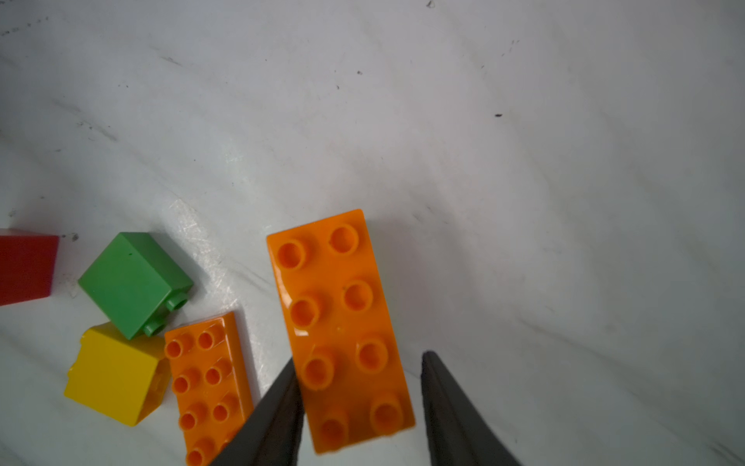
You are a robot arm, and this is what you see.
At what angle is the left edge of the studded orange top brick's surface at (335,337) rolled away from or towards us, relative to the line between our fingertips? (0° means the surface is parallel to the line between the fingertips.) 2° away
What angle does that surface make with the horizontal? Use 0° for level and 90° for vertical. 2°
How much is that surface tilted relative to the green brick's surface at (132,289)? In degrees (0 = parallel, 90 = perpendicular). 2°
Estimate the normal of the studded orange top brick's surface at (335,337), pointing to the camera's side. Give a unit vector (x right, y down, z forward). (-0.01, -0.05, -1.00)
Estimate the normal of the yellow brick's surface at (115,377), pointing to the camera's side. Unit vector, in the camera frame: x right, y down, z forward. (0.01, 0.00, -1.00)
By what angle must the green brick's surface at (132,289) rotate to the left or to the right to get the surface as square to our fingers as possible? Turn it 2° right
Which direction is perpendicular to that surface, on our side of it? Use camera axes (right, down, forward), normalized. (0.00, -0.02, -1.00)
